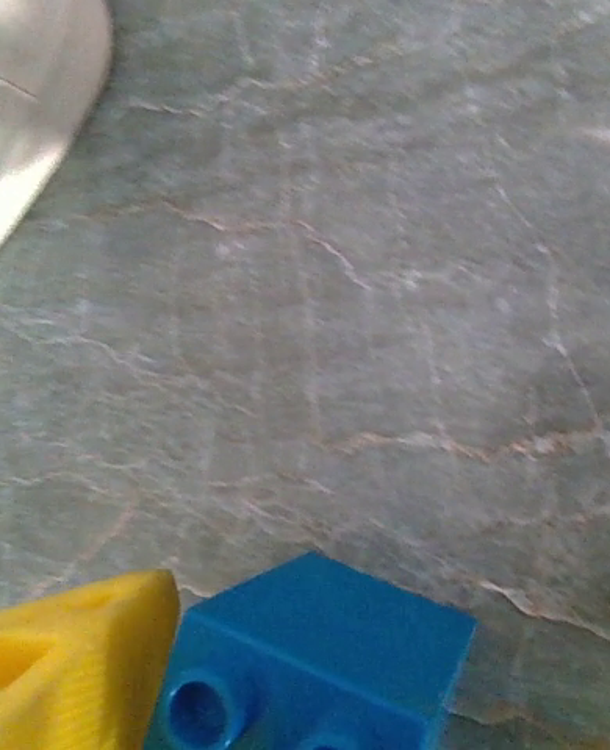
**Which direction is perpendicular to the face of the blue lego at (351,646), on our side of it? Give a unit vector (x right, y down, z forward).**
(0.30, -0.95, -0.08)

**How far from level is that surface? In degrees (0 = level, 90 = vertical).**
87 deg

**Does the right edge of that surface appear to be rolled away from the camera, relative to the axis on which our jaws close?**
yes

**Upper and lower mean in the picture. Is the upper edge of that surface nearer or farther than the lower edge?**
farther

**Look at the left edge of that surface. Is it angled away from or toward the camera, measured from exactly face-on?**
toward

